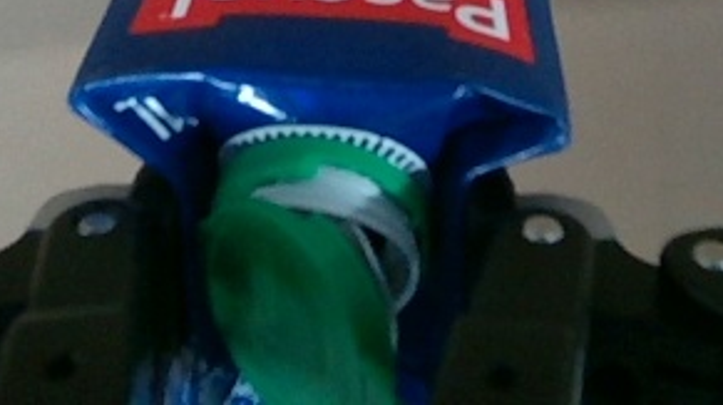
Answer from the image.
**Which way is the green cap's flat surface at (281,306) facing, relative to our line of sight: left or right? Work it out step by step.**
Normal (right, down, forward): x=-0.42, y=0.34, z=-0.84
Result: Left.

